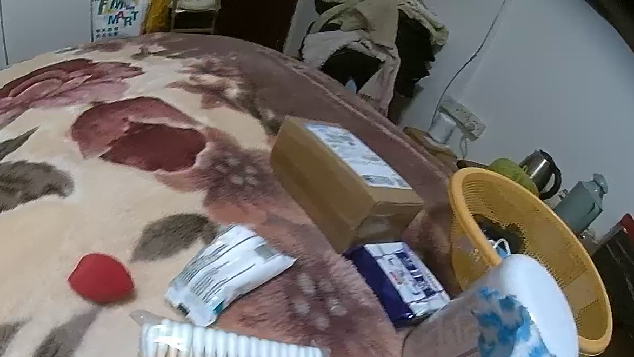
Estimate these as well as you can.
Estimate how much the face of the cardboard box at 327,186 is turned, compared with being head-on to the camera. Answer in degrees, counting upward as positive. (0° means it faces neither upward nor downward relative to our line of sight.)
2
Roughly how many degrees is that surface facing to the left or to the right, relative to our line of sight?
left by 47°
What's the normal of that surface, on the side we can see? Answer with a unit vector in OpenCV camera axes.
(-0.75, -0.04, -0.66)
